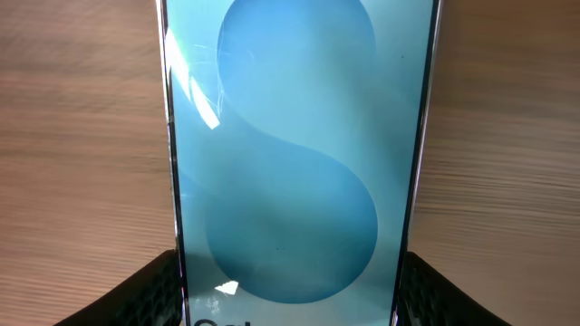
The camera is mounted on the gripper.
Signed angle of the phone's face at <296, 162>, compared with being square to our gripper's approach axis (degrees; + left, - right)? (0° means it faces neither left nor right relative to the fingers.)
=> 0
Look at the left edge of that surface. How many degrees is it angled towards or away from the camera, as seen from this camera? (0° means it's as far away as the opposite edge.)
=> 1° towards
